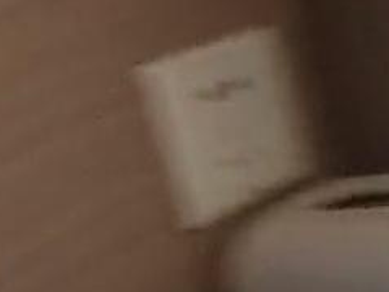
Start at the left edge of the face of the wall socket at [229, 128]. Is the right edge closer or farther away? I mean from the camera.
farther away
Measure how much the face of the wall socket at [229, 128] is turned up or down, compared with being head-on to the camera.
up by 8 degrees
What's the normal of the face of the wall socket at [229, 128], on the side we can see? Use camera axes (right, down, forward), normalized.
x=0.63, y=-0.10, z=-0.77
